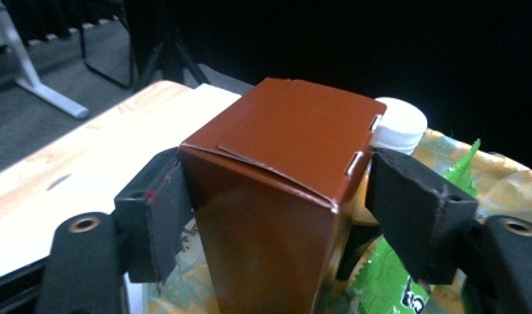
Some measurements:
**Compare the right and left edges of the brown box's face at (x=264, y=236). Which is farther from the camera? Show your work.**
Normal (right, down, forward): [-0.44, 0.49, -0.75]
Result: left

